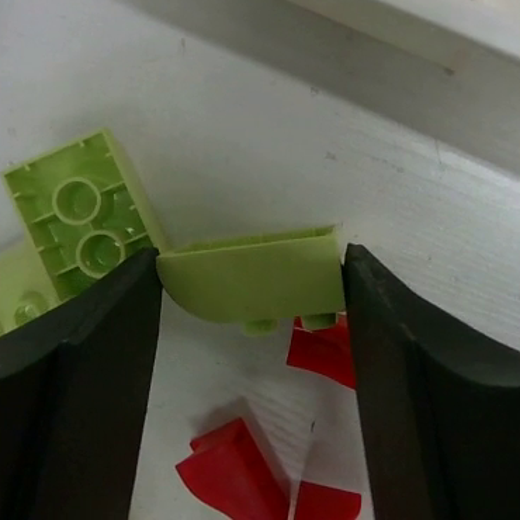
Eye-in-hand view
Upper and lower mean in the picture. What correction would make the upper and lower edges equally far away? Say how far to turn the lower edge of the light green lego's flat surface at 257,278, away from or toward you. turn it toward me by 24 degrees
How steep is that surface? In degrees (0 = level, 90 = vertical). 14 degrees
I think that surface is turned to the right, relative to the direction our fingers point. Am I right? no
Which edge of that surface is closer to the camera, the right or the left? right
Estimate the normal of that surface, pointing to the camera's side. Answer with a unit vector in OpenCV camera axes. [-0.14, 0.38, -0.91]
